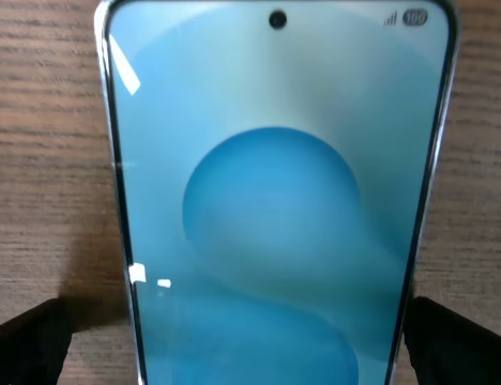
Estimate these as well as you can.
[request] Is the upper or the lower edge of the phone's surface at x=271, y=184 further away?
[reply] the lower edge
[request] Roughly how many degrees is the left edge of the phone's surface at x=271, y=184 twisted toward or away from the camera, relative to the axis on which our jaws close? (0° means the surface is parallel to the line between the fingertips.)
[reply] 2° toward the camera
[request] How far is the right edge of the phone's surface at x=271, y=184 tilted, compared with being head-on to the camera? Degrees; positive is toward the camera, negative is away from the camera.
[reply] -7
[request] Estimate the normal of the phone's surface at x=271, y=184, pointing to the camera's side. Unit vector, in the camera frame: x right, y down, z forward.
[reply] [0.05, 0.30, -0.95]
